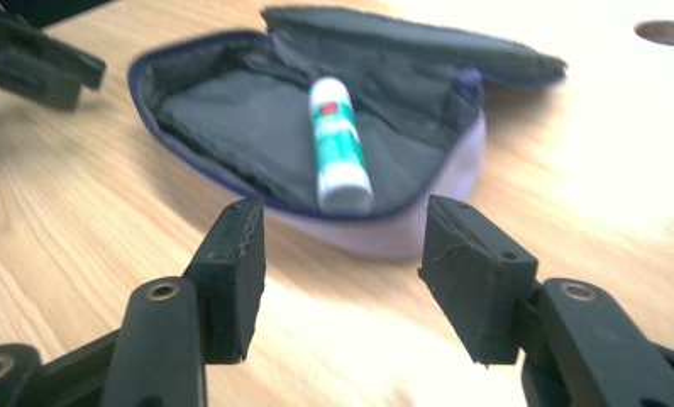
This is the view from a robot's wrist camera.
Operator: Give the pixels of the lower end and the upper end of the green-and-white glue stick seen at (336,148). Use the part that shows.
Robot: (345,218) and (325,76)
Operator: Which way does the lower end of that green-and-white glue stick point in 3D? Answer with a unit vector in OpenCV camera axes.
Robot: (0.09, 0.71, -0.69)
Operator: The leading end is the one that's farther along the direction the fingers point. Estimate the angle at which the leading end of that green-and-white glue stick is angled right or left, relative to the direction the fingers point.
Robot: 3 deg left
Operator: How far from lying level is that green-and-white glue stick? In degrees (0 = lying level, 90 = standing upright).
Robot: 2 deg
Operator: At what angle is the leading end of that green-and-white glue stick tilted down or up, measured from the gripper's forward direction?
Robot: 28 deg up
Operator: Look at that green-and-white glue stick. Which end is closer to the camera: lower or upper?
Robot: Lower
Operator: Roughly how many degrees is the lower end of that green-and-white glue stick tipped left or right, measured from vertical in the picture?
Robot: 8 deg right
